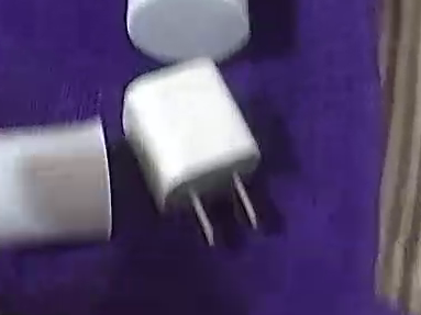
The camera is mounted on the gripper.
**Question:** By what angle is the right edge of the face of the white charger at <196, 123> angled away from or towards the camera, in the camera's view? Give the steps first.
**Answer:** Normal (right, down, forward): (0.12, -0.42, -0.90)
Result: Away by 6 degrees

